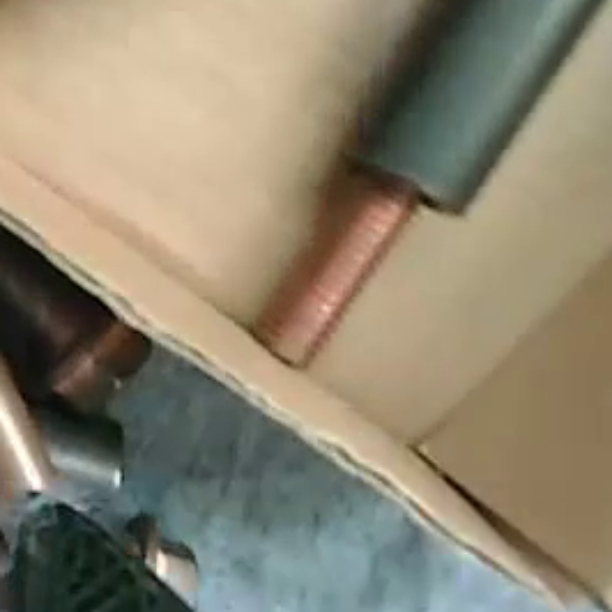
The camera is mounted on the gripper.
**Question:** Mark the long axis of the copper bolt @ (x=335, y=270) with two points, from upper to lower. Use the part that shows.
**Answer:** (x=398, y=180) and (x=275, y=355)

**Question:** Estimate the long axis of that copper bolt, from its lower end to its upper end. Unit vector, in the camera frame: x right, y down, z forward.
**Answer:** [0.54, -0.84, -0.04]

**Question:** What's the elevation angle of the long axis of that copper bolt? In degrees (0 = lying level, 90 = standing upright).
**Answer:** 3°.

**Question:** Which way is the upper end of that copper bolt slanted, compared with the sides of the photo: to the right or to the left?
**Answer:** Right.

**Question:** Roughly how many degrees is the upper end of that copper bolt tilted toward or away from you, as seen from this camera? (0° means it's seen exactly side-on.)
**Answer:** 0°.

